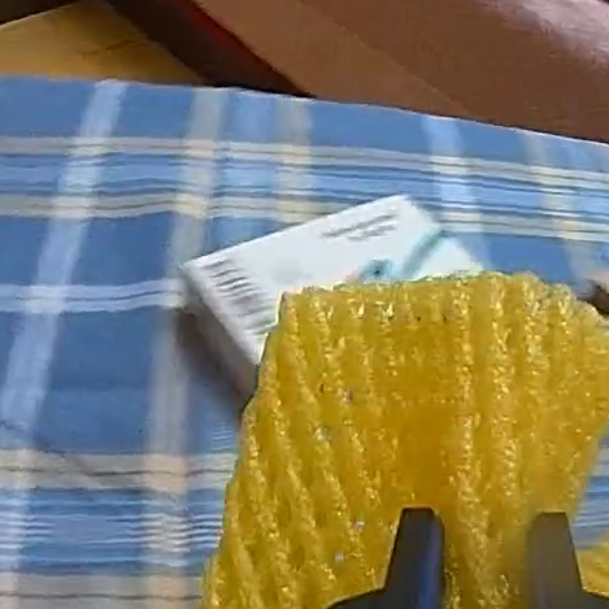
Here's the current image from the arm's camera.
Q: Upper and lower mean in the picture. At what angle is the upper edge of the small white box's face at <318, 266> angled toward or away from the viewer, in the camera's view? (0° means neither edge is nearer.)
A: 48 deg away
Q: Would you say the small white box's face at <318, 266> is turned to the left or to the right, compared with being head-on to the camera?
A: Right
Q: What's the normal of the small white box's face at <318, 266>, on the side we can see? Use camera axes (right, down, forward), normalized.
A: x=0.10, y=-0.70, z=-0.71
